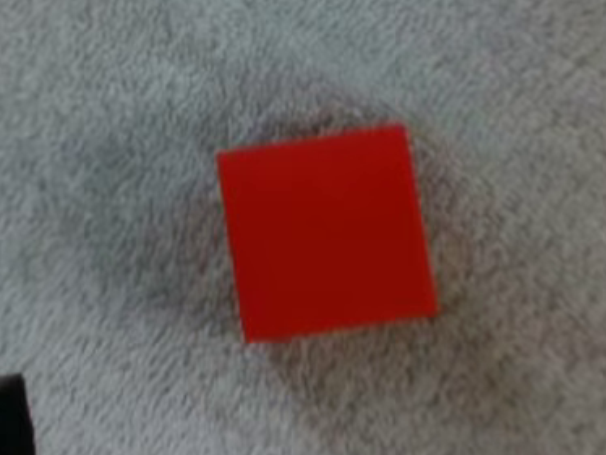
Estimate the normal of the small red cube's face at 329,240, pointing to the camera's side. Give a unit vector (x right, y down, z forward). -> [0.00, -0.11, -0.99]
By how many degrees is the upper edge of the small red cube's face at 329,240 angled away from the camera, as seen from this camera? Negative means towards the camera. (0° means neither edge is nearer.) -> 5
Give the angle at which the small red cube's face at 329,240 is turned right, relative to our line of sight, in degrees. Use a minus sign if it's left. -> 1
